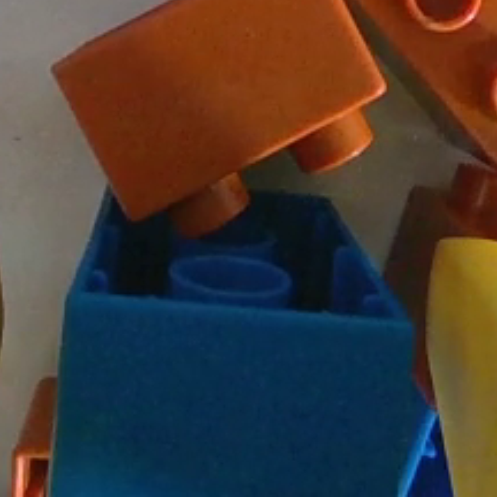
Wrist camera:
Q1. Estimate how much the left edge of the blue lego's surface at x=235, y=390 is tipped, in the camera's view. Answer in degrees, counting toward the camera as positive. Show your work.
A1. Normal (right, down, forward): (0.06, 0.29, -0.96)
Result: 3

